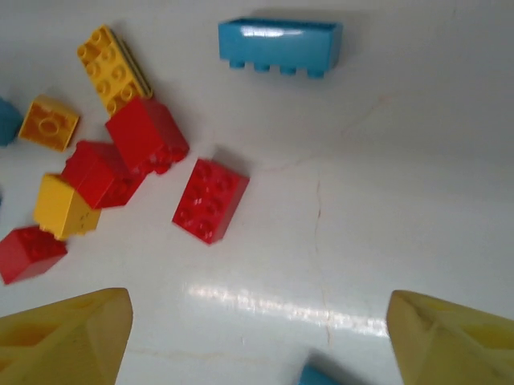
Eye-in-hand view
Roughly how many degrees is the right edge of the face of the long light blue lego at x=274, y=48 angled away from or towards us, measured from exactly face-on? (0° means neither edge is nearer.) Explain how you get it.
Normal (right, down, forward): [-0.39, 0.51, -0.77]
Result: 21° towards
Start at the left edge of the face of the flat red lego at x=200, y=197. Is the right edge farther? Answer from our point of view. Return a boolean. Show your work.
Normal (right, down, forward): [-0.32, 0.04, -0.95]
Result: false
